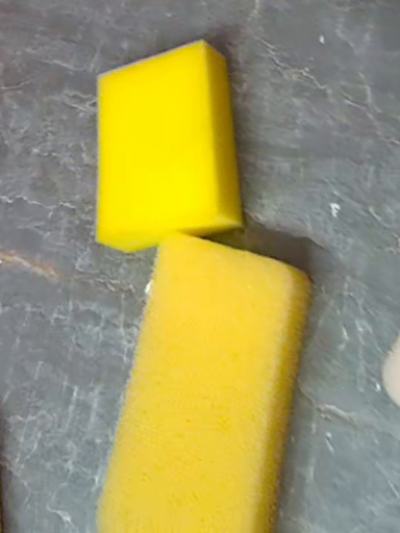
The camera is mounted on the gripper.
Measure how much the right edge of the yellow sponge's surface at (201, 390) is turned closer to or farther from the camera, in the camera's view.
closer by 25 degrees

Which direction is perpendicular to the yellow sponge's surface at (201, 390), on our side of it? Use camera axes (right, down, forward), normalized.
[-0.43, -0.10, -0.90]

